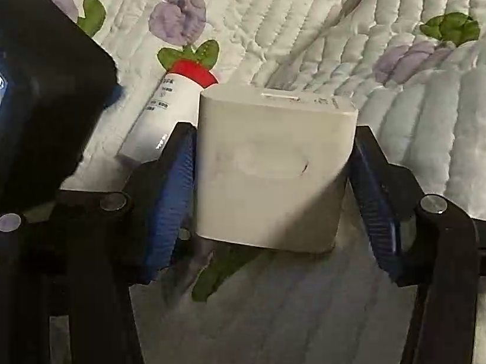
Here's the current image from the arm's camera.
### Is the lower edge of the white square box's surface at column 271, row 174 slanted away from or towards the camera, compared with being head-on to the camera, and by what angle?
21° away

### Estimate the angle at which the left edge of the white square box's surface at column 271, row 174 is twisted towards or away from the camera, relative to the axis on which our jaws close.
1° away

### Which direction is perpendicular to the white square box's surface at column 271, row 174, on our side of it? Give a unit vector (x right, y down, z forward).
[-0.10, 0.38, -0.92]

